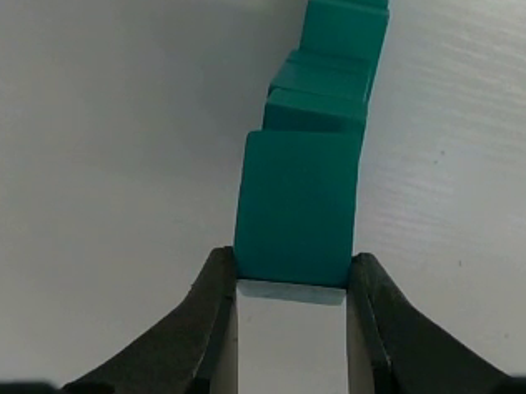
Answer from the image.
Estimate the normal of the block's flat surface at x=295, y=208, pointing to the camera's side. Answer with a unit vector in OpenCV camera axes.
x=-0.08, y=-0.26, z=-0.96
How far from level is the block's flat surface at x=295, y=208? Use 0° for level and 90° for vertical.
42 degrees
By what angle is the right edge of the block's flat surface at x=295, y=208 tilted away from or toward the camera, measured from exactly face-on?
2 degrees toward the camera
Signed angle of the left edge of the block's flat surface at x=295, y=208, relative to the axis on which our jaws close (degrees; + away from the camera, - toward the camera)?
1
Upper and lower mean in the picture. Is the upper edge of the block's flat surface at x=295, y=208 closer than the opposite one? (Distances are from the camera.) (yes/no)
no
